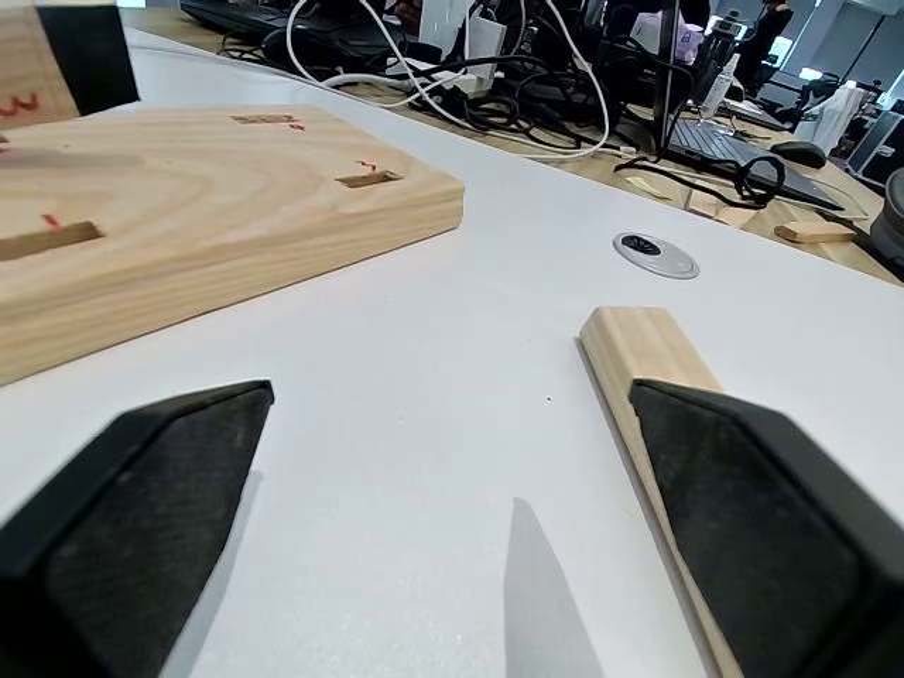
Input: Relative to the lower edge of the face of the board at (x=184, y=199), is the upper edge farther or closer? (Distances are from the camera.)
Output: farther
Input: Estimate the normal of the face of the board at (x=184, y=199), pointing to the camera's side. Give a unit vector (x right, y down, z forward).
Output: (0.22, -0.75, -0.63)
